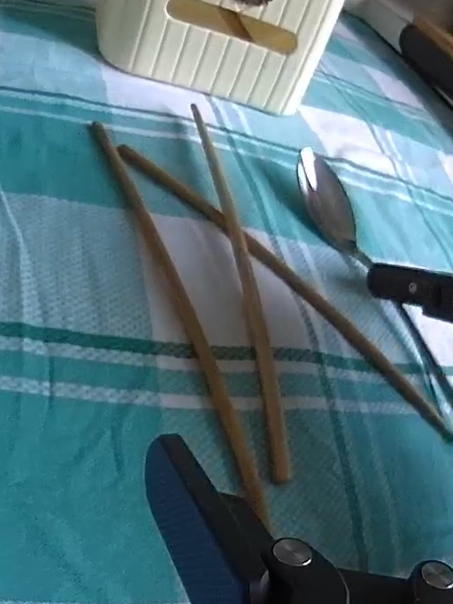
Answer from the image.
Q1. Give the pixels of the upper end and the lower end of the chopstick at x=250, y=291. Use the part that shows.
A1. x=194, y=103 and x=283, y=483

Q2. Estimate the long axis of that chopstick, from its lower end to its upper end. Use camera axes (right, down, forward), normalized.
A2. x=-0.16, y=-0.79, z=0.59

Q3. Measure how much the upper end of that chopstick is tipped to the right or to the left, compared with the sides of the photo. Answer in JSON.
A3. {"direction": "left", "degrees": 13}

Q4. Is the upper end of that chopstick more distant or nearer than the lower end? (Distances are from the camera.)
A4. more distant

